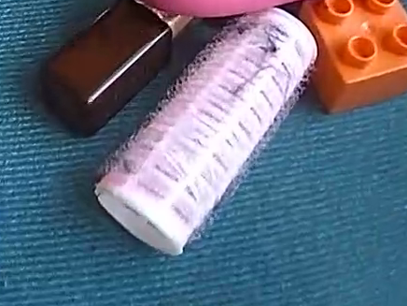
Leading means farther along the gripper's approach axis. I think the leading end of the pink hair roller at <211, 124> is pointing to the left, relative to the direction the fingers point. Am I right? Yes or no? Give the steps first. Ends: upper <290, 13>; lower <130, 233>
Axis, lower to upper (right, down, forward): [0.54, -0.75, 0.38]
Fingers: [-0.01, -0.47, 0.88]
Result: no
